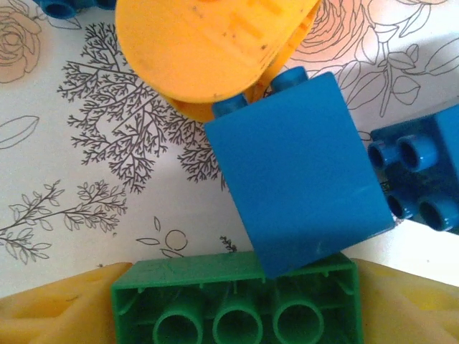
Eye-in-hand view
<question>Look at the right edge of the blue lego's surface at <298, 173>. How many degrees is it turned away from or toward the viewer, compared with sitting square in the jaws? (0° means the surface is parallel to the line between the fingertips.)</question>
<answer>Toward by 3°.</answer>
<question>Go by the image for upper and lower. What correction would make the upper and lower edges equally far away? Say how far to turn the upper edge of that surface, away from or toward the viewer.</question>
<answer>Turn it away from the viewer by 2°.</answer>
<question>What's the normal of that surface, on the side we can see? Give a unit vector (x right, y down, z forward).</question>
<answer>[-0.08, 0.02, -1.00]</answer>
